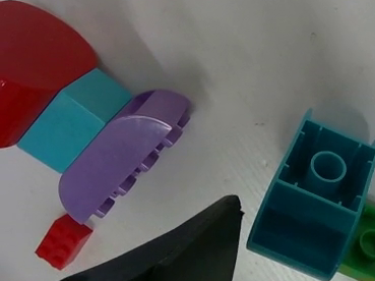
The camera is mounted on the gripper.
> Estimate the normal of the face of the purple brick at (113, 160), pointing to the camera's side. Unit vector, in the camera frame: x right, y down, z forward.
x=-0.18, y=0.38, z=-0.91
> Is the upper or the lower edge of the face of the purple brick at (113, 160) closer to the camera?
the upper edge
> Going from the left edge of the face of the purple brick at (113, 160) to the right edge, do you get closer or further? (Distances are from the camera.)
closer
